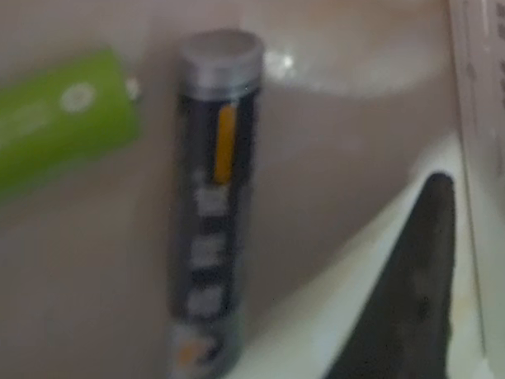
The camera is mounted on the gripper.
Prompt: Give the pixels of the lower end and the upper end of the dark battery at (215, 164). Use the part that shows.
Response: (203, 324) and (225, 29)

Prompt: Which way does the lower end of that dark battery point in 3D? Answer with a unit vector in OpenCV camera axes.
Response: [0.00, 0.82, 0.57]

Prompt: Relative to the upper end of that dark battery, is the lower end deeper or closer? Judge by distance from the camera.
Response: deeper

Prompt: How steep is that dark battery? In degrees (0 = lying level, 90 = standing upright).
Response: 1°

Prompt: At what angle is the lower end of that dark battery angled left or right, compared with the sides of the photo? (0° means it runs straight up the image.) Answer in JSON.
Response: {"direction": "left", "degrees": 4}

